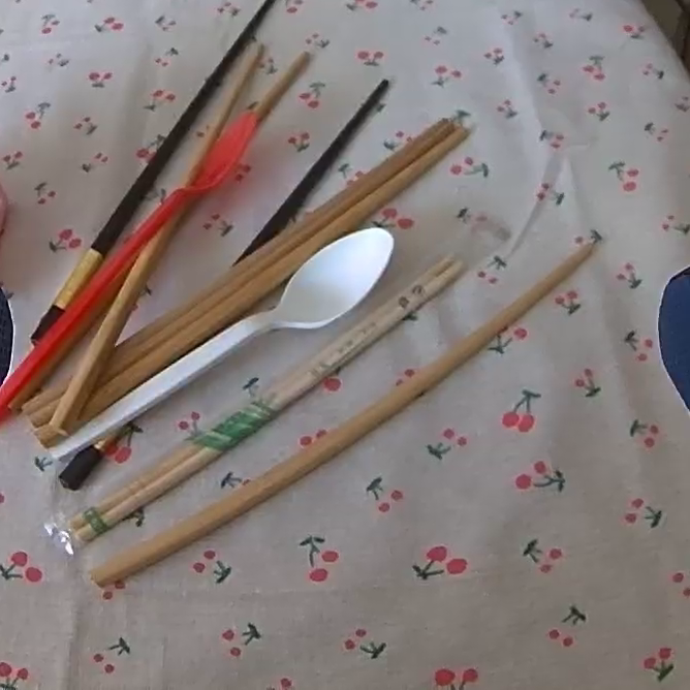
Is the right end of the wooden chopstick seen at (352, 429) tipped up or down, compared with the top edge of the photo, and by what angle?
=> Up by 34 deg.
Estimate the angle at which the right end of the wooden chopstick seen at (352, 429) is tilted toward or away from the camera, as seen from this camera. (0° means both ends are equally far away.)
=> Away from the camera by 12 deg.
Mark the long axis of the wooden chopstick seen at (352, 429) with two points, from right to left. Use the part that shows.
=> (594, 246) and (94, 582)
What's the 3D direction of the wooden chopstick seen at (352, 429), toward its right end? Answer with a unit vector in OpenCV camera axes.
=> x=0.81, y=-0.54, z=0.24
